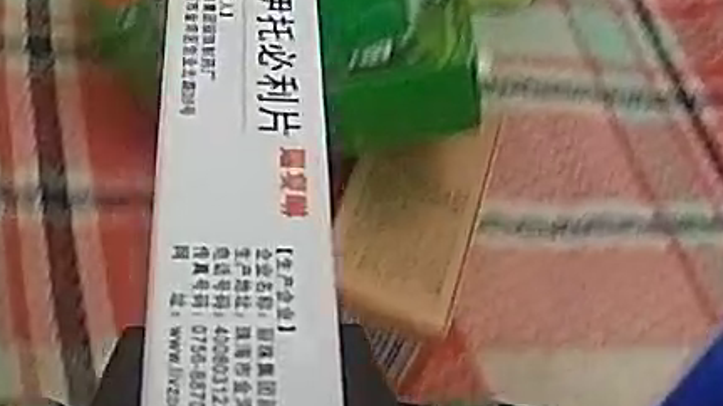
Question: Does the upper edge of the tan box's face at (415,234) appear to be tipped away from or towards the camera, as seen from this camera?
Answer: away

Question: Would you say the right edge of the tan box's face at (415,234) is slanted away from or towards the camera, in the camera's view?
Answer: away

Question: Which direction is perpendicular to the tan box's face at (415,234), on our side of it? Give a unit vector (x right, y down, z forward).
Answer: (0.35, -0.66, -0.67)

